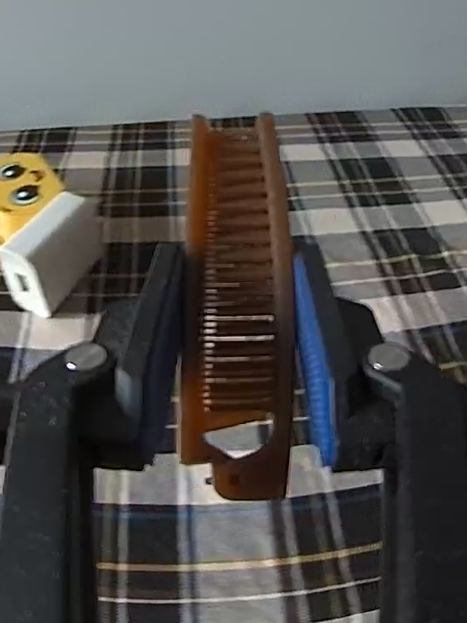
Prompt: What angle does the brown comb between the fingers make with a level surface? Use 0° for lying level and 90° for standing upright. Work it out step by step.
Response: Ends: upper (236, 114); lower (241, 500)
Axis, lower to upper (right, down, forward): x=-0.01, y=-0.96, z=0.27
Up: x=0.00, y=-0.65, z=-0.76
Result: 25 degrees.

